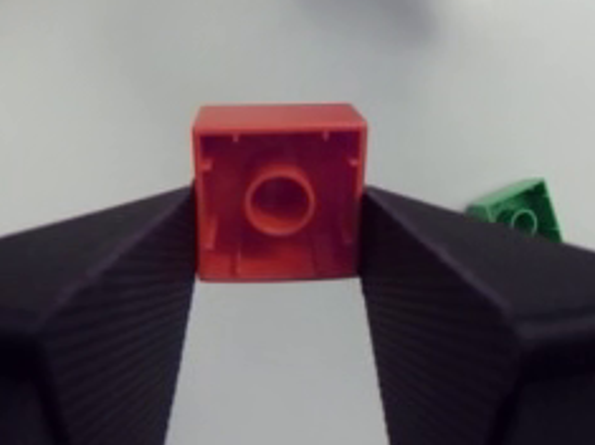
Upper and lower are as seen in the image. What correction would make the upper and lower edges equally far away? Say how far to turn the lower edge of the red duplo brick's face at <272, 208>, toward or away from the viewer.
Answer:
Turn it 22° toward the viewer.
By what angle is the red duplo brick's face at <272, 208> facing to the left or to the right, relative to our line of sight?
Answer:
1° to the right.
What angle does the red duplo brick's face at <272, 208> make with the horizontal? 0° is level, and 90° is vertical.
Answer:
20°.
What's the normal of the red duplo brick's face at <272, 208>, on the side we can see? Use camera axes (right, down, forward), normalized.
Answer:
[0.06, 0.39, -0.92]
